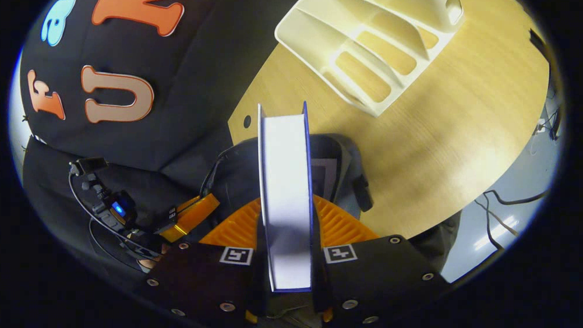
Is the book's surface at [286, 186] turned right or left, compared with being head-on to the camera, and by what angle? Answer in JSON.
{"direction": "left", "degrees": 1}

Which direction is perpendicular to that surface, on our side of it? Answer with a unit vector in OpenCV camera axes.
[0.00, -0.04, -1.00]

